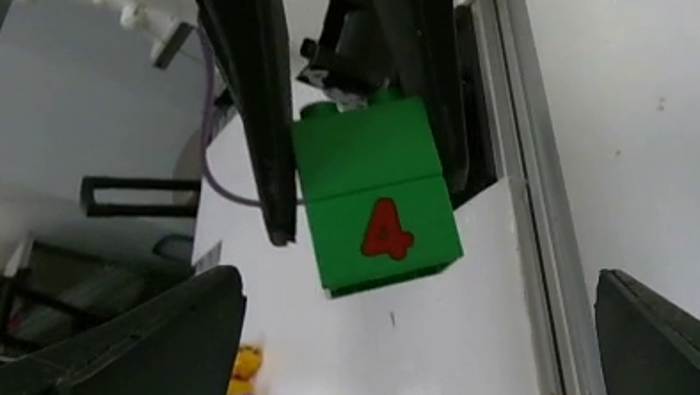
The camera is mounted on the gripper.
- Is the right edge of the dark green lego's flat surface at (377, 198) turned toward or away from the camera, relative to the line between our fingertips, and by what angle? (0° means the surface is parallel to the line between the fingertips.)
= Away by 7 deg.
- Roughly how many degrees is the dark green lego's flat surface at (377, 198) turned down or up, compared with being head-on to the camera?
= Up by 14 deg.
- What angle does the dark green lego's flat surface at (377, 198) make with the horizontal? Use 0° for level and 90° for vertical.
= 56 deg.
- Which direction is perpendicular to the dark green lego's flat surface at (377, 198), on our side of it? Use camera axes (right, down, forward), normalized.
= x=-0.02, y=-0.24, z=-0.97
